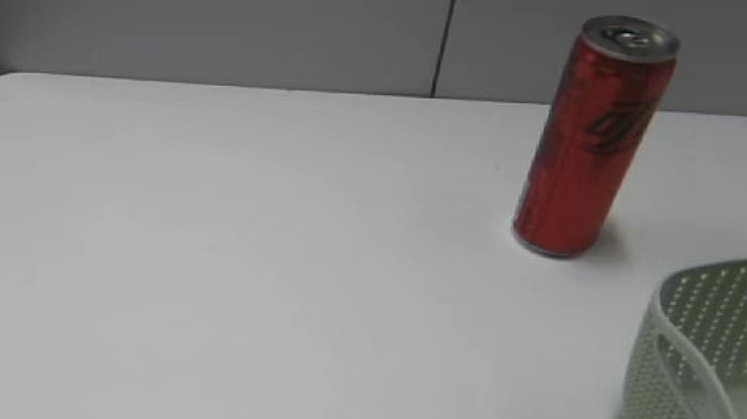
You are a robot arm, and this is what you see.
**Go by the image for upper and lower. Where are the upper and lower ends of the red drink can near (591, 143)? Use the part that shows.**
(640, 19) and (545, 254)

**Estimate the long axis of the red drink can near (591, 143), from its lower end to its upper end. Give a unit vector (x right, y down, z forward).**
x=0.11, y=-0.77, z=-0.63

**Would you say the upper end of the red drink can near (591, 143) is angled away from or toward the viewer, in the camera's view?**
Toward the viewer

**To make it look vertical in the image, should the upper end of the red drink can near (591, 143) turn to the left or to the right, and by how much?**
Turn it to the left by 22 degrees

